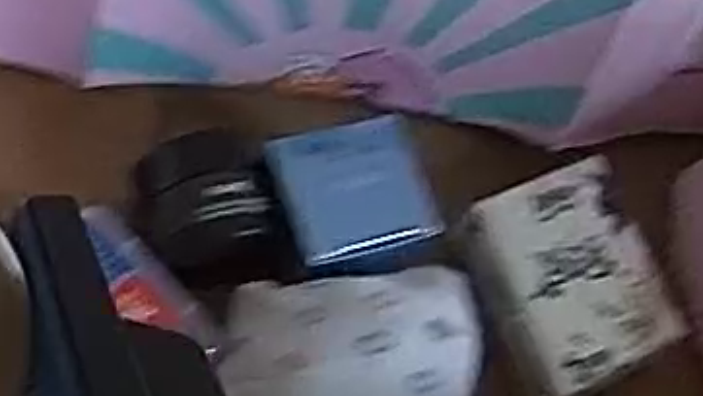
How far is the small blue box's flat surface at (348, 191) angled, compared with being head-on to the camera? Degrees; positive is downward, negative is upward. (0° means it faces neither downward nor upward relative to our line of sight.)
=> -30
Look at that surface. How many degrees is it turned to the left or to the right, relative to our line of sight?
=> to the right by 17 degrees
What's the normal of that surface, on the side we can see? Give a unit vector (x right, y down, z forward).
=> x=0.26, y=-0.47, z=-0.84
